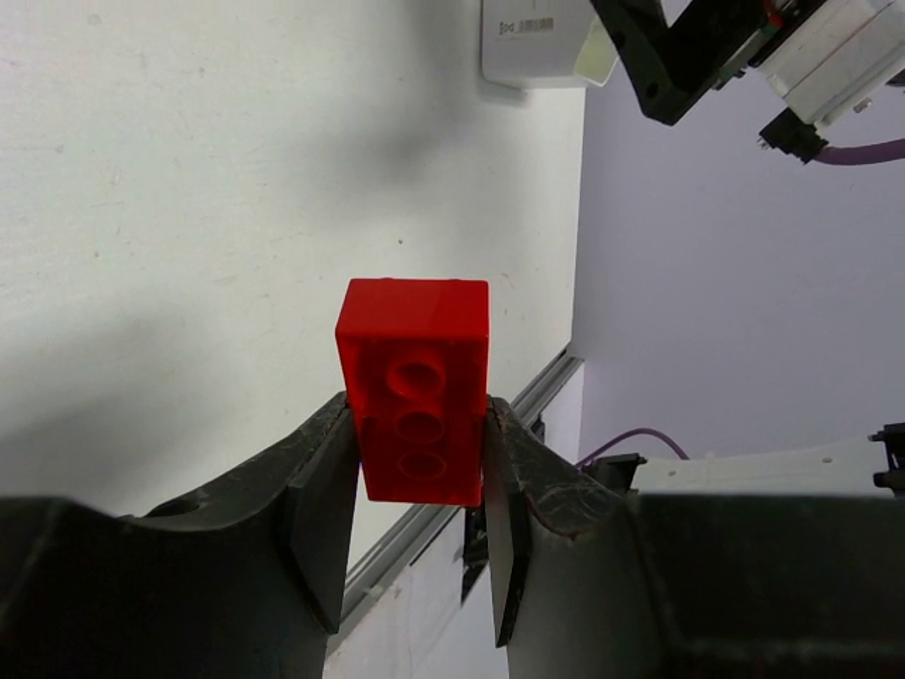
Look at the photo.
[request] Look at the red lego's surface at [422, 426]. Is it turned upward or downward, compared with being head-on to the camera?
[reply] Down.
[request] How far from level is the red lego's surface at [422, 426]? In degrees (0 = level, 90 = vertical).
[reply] 66°.
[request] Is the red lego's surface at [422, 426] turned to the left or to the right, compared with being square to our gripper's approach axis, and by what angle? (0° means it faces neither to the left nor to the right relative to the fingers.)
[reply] 2° left.
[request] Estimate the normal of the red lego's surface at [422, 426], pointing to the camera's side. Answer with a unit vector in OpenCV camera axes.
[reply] (-0.03, 0.65, -0.76)
